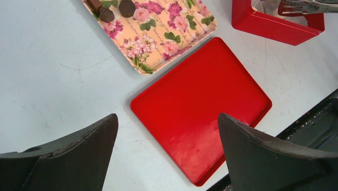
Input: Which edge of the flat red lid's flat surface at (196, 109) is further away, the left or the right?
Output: The right edge
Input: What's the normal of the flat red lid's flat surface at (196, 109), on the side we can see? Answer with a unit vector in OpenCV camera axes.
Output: x=0.24, y=-0.18, z=-0.95
